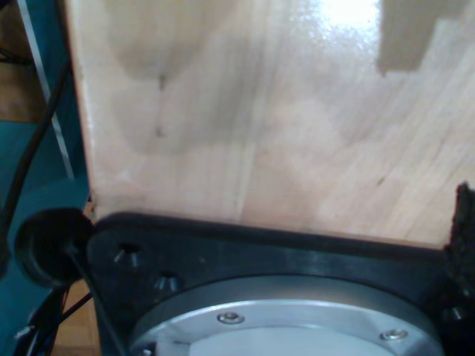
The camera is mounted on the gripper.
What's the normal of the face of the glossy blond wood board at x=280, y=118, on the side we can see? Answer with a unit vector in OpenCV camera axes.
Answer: [-0.03, 0.68, -0.73]
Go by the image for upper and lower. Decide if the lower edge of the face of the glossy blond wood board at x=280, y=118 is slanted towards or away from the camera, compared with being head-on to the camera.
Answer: Away.
